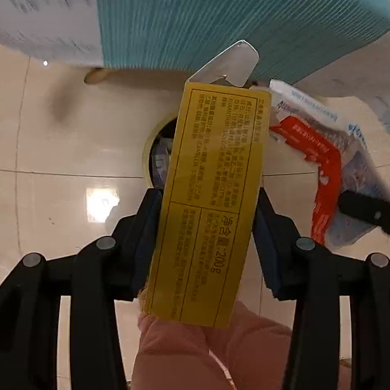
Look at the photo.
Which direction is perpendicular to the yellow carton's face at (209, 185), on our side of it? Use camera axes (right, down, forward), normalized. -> x=-0.10, y=0.02, z=-1.00
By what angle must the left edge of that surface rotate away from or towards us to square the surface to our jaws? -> turn it 5° towards us
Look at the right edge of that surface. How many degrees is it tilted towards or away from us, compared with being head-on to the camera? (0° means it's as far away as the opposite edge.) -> 2° towards us
